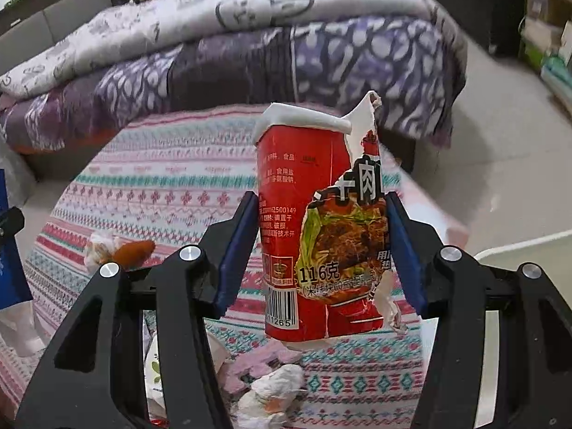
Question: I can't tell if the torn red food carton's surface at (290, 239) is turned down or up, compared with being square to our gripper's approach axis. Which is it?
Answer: Up

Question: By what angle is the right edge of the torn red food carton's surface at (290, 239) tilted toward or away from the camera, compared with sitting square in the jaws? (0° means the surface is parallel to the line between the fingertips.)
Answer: Away by 9 degrees

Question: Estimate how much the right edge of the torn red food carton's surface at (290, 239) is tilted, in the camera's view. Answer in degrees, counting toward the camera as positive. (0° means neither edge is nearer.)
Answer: -3

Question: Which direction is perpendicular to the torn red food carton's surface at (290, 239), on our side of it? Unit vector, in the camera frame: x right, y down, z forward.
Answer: [0.03, -0.02, -1.00]

